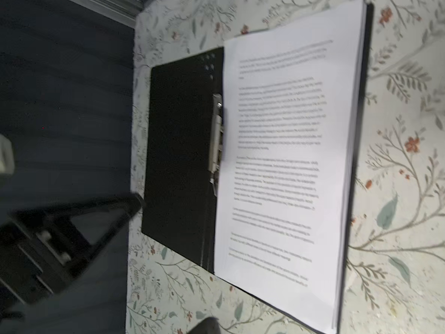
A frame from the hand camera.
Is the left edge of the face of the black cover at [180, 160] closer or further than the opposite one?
further
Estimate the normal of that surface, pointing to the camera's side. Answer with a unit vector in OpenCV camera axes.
x=-0.85, y=-0.07, z=-0.51
